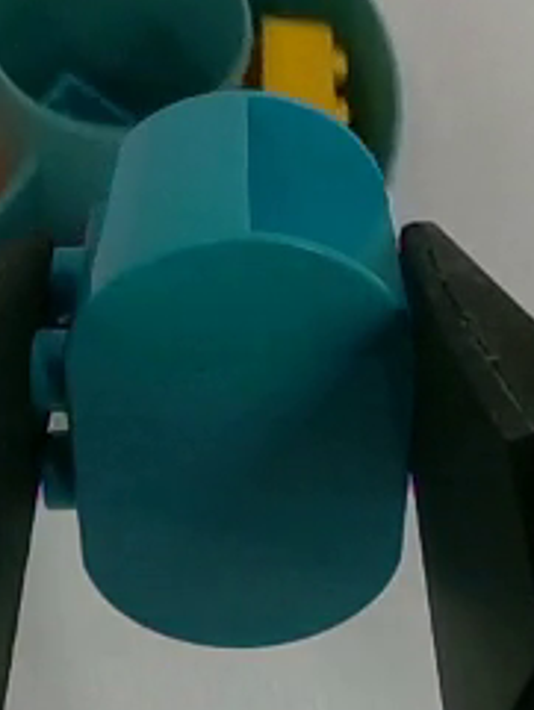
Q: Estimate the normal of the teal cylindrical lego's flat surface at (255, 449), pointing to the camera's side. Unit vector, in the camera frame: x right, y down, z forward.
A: (0.07, 0.57, -0.82)
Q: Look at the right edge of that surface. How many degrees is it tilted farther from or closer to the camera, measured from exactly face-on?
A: Farther by 4 degrees
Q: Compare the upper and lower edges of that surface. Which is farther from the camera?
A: Lower
